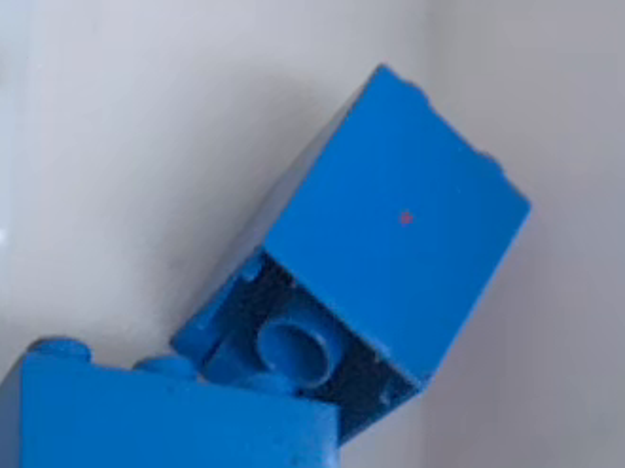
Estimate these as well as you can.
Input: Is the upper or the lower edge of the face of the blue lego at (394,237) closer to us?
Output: Lower.
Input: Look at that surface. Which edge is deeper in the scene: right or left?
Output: Right.
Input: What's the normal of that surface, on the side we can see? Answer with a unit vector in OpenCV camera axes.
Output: (0.47, -0.48, -0.74)
